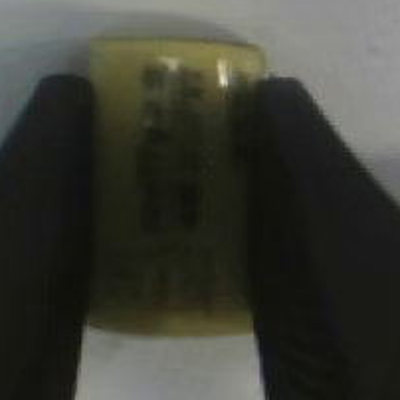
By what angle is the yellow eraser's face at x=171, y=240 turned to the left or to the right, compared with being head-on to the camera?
0 degrees

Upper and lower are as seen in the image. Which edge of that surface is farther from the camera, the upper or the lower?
the lower edge

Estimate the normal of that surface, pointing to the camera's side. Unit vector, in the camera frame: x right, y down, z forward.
x=0.03, y=0.14, z=-0.99

